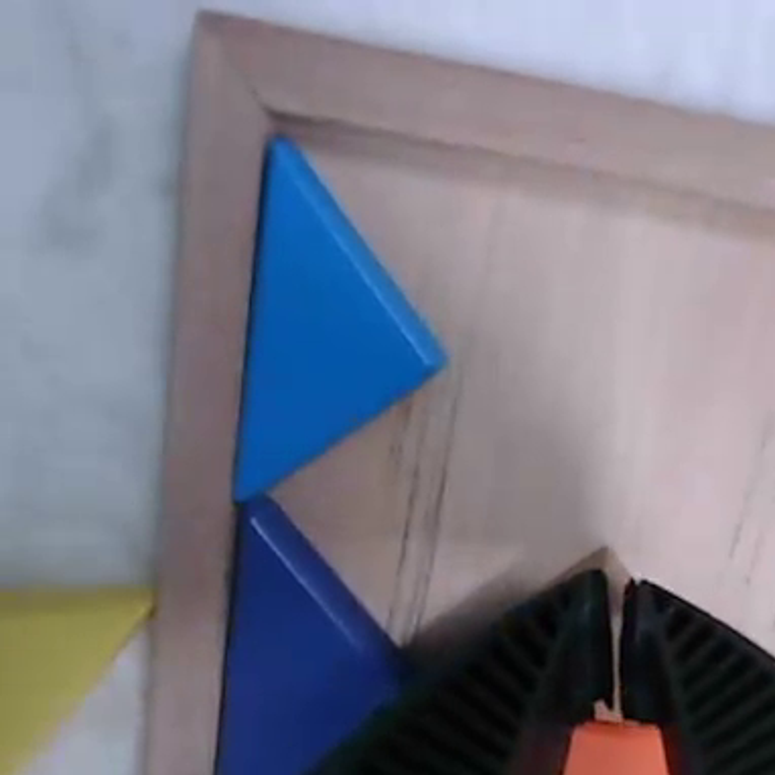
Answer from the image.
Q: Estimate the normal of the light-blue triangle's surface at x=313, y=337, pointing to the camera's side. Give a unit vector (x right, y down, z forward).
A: [-0.25, 0.09, -0.96]
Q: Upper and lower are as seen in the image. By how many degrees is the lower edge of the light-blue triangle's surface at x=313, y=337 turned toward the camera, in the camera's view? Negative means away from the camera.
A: -3
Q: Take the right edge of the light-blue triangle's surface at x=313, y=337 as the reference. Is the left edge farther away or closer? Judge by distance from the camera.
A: Farther away
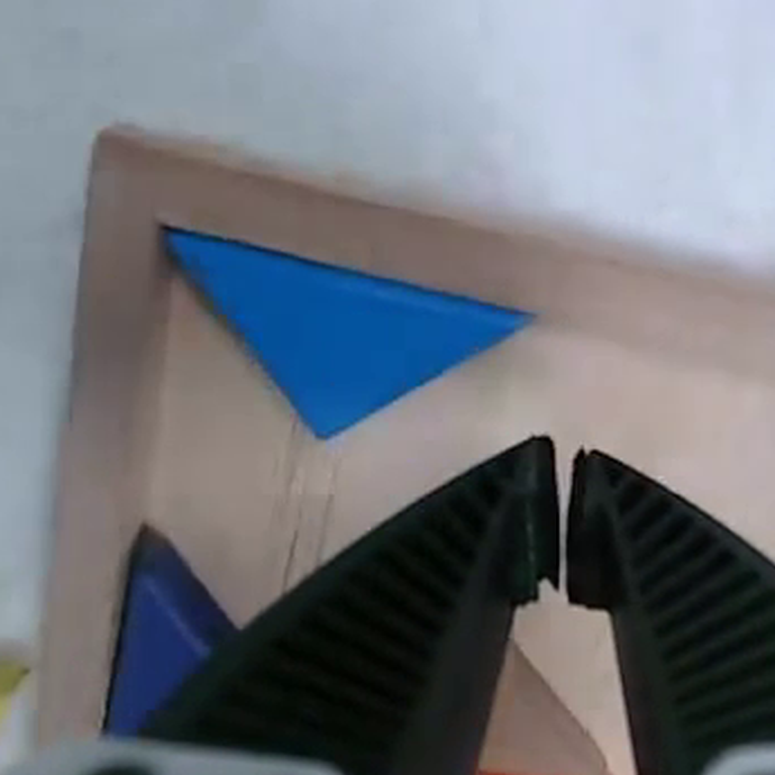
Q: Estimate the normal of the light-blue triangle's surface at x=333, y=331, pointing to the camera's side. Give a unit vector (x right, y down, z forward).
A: [-0.20, 0.43, -0.88]
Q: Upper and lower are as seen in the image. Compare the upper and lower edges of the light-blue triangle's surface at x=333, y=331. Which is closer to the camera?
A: Upper
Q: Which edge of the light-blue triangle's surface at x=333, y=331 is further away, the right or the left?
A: Left
